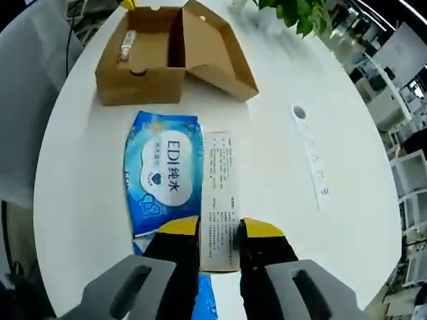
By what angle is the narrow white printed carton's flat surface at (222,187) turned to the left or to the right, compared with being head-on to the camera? to the left by 1 deg
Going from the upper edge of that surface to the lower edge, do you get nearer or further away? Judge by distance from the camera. nearer
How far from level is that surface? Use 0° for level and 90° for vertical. 22 deg
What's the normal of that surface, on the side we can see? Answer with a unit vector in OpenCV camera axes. (-0.05, -0.55, -0.83)
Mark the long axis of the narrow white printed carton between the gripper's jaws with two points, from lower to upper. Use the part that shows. (220,273) and (219,132)
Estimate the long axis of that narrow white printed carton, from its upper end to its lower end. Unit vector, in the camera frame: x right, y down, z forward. (-0.02, 0.83, -0.56)
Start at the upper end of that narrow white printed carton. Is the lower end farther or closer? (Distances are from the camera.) closer
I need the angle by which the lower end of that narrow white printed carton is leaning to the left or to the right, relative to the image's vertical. 0 deg
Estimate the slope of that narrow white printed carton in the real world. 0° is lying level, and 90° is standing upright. 13 deg
